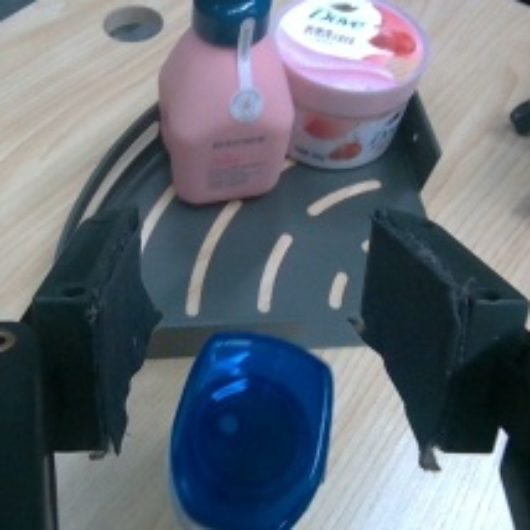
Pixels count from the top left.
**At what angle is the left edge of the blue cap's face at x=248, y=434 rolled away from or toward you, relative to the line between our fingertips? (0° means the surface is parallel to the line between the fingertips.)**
Toward me by 5 degrees.

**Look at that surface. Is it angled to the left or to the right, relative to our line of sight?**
To the right.

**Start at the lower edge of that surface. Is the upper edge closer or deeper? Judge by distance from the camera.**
Deeper.

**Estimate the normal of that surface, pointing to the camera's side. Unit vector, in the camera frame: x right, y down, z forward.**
(0.17, -0.46, -0.87)

